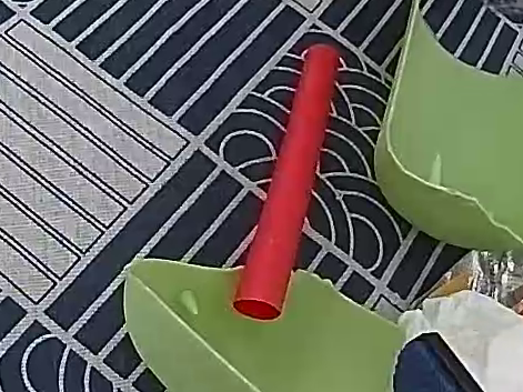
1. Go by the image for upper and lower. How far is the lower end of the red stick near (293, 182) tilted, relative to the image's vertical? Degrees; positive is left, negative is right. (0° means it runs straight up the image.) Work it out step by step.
Ends: lower (255, 319); upper (325, 43)
Result: 14
